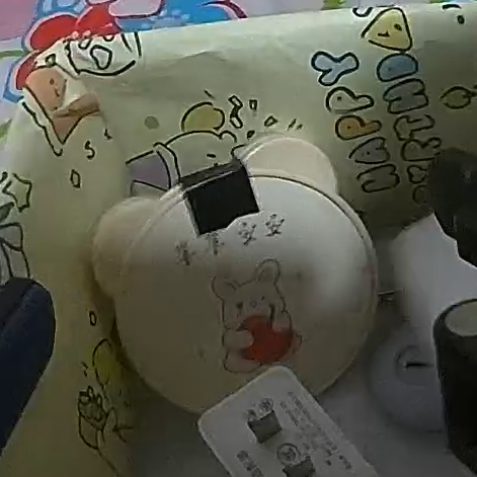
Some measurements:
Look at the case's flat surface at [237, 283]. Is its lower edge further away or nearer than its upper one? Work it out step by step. Normal (right, down, forward): x=0.24, y=0.24, z=-0.94
Result: Further away.
